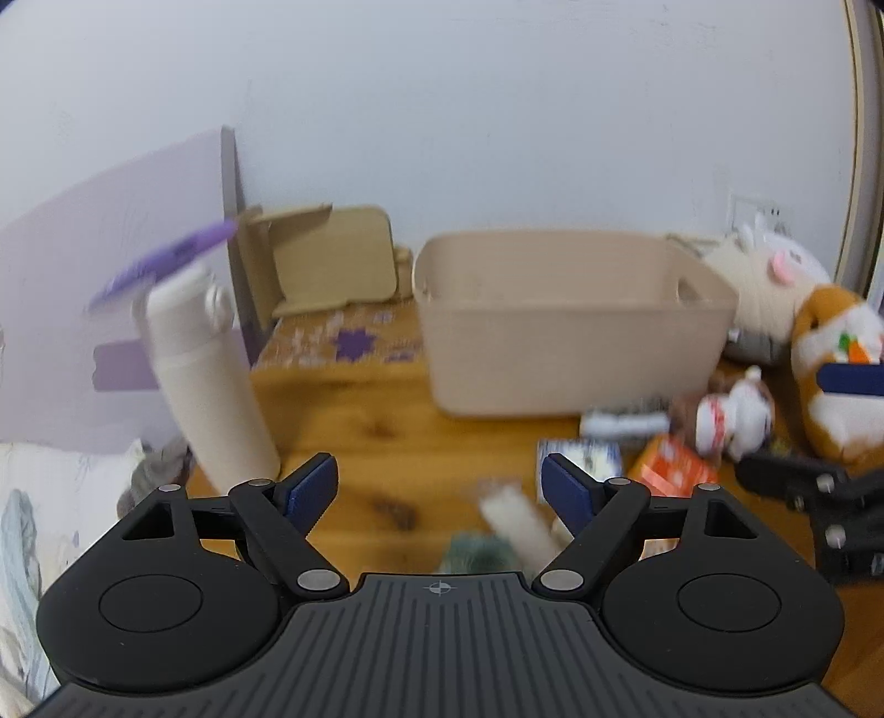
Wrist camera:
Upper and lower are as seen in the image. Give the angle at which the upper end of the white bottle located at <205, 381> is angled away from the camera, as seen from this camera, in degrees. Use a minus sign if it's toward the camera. -31
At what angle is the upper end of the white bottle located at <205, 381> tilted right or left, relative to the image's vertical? 21 deg left
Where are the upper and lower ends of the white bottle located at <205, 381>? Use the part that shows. <169, 270> and <252, 489>
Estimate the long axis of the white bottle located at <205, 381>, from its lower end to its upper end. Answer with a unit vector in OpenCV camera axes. (-0.03, -0.85, -0.53)
